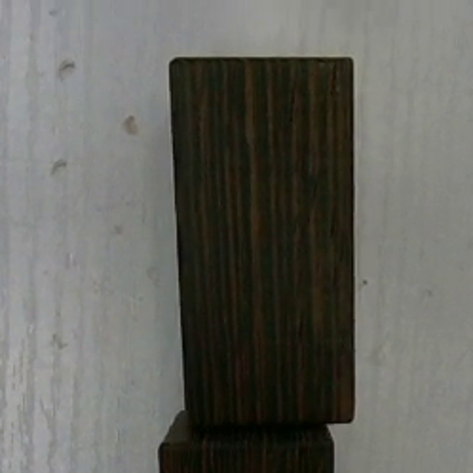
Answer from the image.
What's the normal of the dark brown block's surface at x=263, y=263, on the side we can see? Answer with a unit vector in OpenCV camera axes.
[-0.03, -0.04, -1.00]

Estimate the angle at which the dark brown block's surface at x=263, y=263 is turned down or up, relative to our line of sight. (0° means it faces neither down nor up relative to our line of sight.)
0°

